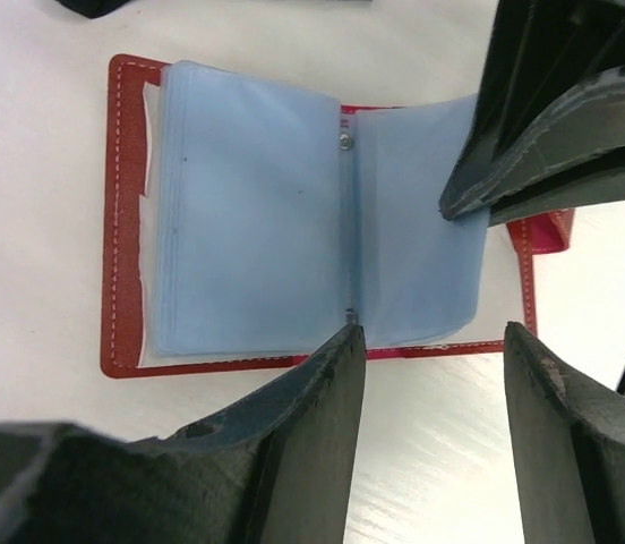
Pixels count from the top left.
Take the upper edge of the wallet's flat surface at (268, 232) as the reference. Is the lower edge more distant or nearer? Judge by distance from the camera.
Nearer.
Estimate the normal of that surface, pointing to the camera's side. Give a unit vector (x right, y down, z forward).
(0.20, -0.14, -0.97)
